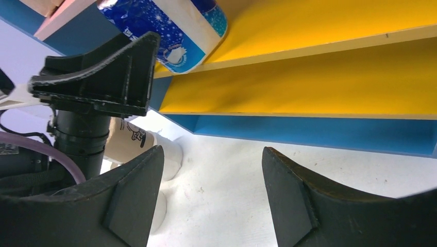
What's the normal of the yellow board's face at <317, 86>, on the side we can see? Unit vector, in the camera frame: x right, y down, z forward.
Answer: (-0.57, -0.41, -0.71)
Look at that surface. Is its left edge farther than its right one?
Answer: Yes.
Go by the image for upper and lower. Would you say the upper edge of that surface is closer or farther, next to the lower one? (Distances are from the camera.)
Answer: Farther.
